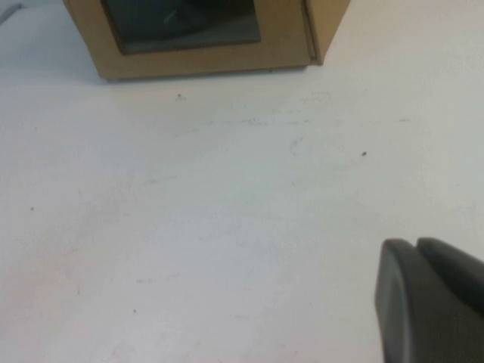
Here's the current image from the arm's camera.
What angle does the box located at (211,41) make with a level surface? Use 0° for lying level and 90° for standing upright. 4 deg
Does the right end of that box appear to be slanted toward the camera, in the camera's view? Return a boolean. true
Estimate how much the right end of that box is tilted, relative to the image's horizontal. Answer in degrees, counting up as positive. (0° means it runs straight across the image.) 2
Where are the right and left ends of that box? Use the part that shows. (347,35) and (71,45)
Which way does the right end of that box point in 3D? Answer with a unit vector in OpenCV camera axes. (0.93, 0.08, -0.35)
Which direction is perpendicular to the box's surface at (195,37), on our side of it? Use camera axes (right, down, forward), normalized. (-0.31, 0.68, -0.67)
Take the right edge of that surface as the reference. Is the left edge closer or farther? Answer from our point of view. farther
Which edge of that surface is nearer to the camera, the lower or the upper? the upper edge
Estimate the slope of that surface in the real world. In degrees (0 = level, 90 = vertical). 89 deg
